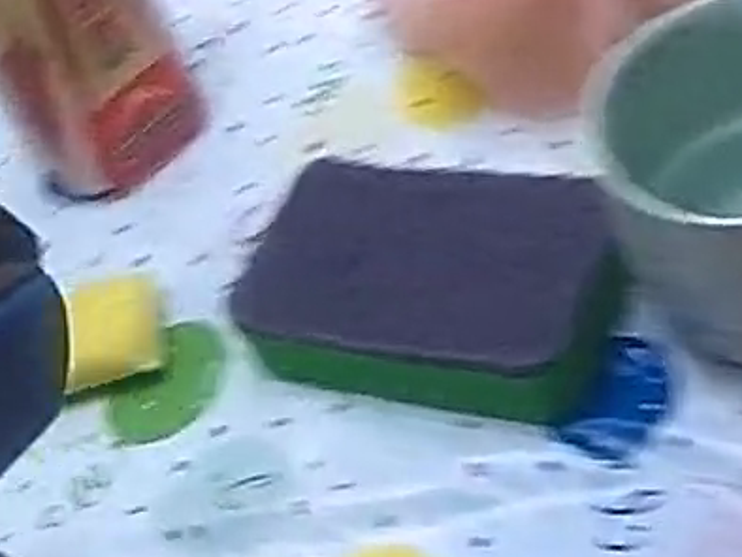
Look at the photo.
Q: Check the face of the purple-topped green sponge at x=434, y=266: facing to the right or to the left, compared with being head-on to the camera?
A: Left.
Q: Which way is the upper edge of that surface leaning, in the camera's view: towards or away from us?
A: Away.
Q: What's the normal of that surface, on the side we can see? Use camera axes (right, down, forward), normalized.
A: (-0.35, -0.58, -0.74)
